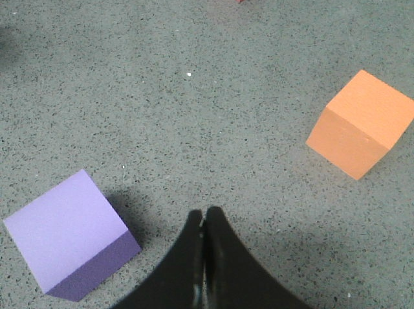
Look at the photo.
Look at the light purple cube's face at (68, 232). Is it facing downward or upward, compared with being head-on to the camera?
Up
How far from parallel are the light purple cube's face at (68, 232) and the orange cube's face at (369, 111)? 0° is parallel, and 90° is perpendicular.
1°
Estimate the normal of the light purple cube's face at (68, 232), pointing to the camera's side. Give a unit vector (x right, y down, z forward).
[0.04, -0.47, -0.88]
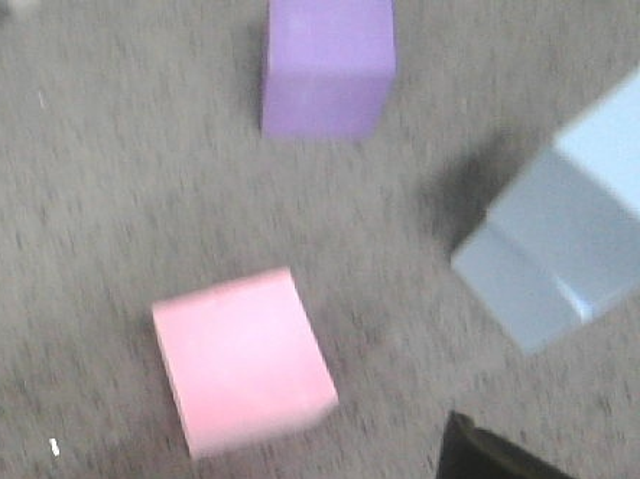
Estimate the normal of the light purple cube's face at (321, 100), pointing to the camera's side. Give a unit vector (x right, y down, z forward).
[0.01, 0.92, -0.40]
